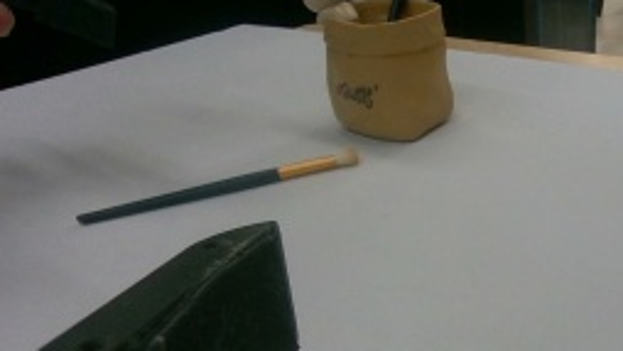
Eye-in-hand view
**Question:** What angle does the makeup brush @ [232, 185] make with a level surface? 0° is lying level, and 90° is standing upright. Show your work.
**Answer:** Ends: left [78, 220]; right [357, 156]
Axis, right to left (right, down, forward): [-0.96, 0.26, 0.05]
Up: [-0.26, -0.87, -0.42]
Result: 0°

